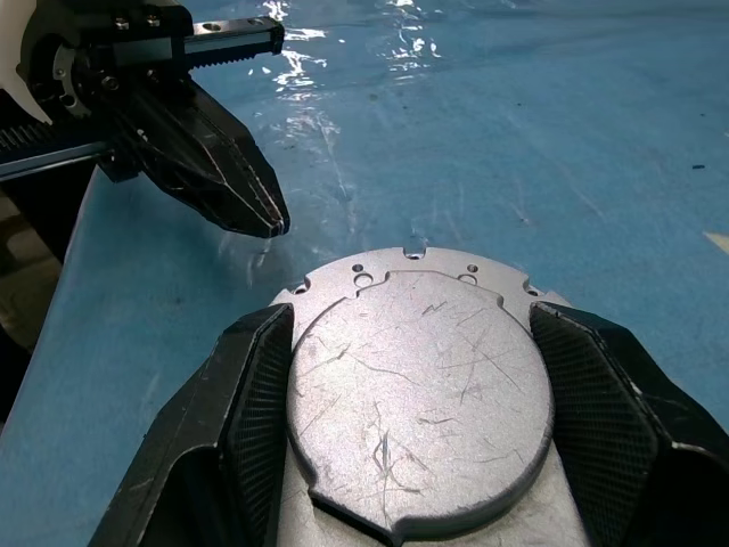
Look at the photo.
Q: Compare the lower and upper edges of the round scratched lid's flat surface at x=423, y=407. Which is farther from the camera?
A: Upper
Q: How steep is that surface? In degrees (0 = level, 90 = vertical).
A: 2°
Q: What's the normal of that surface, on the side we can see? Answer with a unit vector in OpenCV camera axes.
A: [-0.05, -0.72, -0.69]
